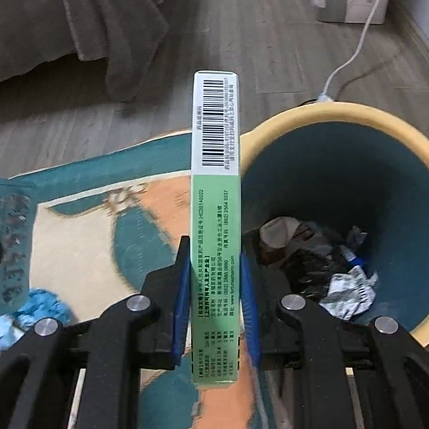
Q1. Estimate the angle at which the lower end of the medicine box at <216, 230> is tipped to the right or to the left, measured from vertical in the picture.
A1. Right by 1 degree

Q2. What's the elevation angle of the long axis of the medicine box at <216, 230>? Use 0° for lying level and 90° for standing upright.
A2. 19 degrees

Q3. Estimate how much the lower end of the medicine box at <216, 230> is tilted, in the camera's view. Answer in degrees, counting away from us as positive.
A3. -1

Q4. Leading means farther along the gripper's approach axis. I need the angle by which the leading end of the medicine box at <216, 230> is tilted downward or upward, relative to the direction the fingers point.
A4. Up by 64 degrees

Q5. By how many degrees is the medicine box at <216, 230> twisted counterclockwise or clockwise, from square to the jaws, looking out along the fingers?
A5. CCW by 1 degree

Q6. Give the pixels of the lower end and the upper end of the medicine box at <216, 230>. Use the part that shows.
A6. <218, 388> and <215, 71>

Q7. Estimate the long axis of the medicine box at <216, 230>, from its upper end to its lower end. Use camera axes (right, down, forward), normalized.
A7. [0.01, 1.00, -0.06]

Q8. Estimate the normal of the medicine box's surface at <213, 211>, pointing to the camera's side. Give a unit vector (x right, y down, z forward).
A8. [0.09, -0.06, -0.99]

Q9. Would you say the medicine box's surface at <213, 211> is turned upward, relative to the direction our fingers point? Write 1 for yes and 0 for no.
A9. 1

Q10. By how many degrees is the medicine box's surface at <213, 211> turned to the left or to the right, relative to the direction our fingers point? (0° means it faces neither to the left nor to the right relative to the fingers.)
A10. Right by 6 degrees

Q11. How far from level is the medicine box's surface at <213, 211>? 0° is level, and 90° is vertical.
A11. 23 degrees

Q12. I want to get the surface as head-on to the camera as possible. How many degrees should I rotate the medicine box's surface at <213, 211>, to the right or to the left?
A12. Turn it left by 5 degrees

